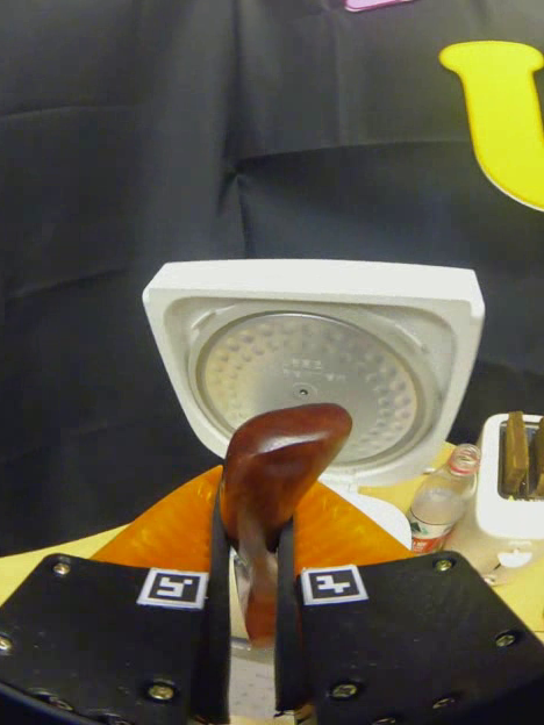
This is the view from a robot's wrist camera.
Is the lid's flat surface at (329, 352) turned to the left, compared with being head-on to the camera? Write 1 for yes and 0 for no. 1
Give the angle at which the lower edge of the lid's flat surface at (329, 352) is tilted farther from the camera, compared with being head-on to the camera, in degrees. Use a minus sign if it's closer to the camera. 36
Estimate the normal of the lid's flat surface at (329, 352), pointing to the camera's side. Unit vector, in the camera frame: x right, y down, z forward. [-0.36, 0.60, -0.72]
